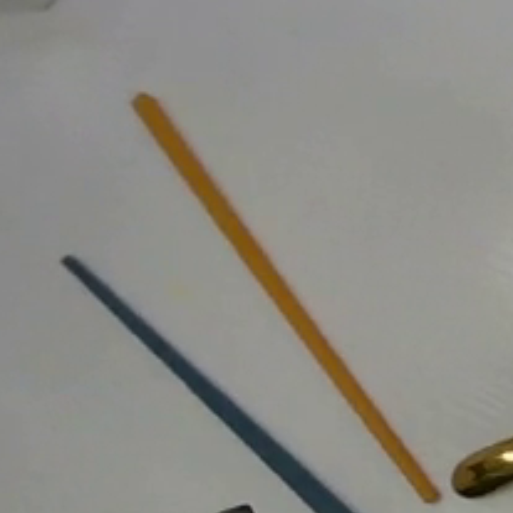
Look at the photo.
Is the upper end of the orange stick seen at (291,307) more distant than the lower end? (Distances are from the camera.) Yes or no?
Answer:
yes
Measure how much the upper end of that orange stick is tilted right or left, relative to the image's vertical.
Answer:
36 degrees left
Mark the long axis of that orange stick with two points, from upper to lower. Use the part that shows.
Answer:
(137,95) and (434,502)
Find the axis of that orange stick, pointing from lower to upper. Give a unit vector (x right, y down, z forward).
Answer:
x=-0.47, y=-0.65, z=0.60
